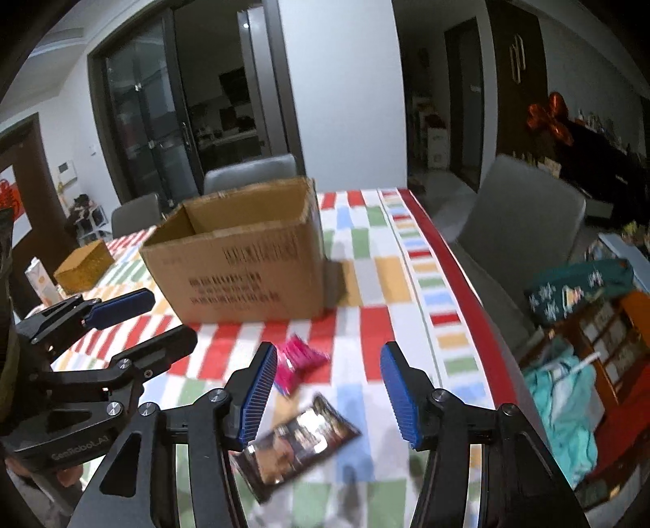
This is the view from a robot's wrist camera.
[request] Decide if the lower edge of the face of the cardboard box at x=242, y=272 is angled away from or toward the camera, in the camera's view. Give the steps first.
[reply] Normal (right, down, forward): [-0.03, 0.62, -0.78]
Result: Away from the camera.
